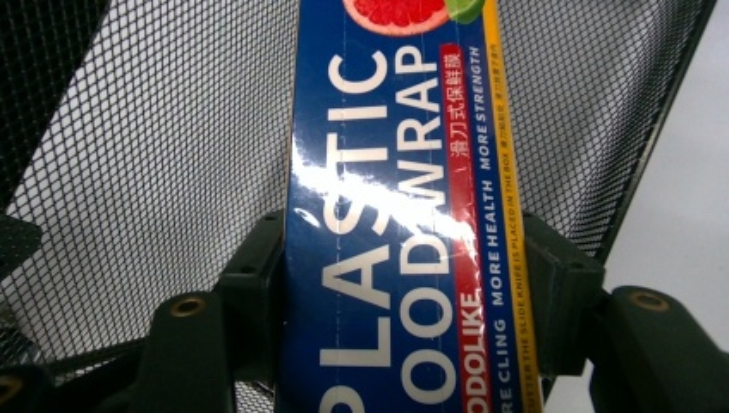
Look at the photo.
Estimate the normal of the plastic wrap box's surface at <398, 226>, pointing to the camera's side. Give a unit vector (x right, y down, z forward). x=-0.07, y=-0.23, z=-0.97
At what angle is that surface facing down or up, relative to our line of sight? 10° up.
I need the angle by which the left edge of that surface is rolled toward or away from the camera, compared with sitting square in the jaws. 5° away from the camera.
